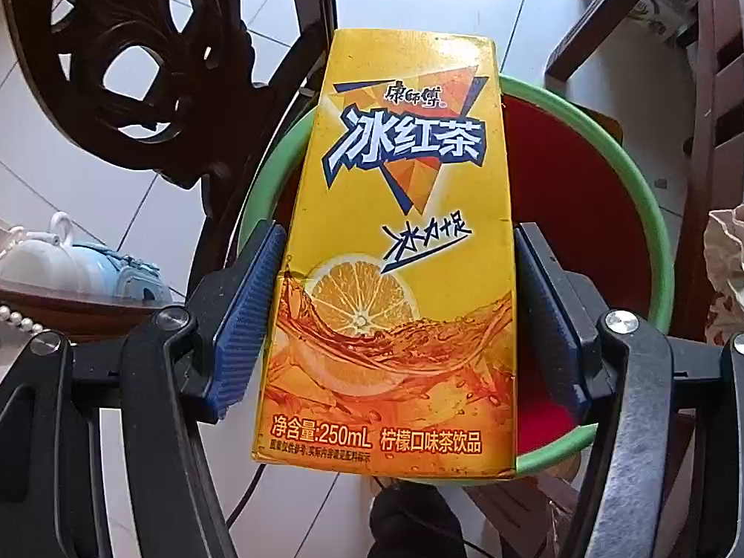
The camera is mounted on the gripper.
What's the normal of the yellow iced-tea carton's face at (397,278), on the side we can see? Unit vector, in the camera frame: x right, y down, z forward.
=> x=0.00, y=-0.29, z=-0.96
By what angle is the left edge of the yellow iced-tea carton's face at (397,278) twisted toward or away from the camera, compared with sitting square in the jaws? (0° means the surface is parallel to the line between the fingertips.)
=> 2° toward the camera
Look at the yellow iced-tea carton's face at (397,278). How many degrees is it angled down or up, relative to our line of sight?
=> 17° up
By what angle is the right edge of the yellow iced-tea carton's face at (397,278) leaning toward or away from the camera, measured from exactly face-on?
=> 3° away from the camera
